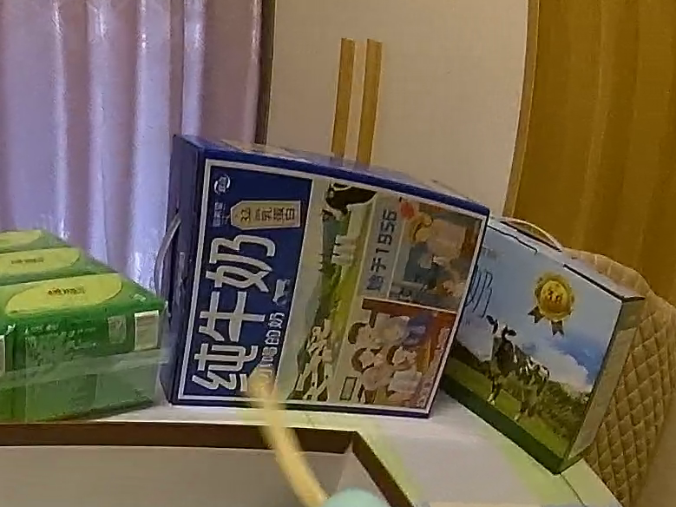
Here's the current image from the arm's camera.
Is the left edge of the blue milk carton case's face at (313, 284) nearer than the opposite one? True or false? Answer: True.
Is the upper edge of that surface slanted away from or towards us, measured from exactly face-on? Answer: Towards us.
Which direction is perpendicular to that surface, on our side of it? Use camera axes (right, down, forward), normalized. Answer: x=0.43, y=0.32, z=-0.84
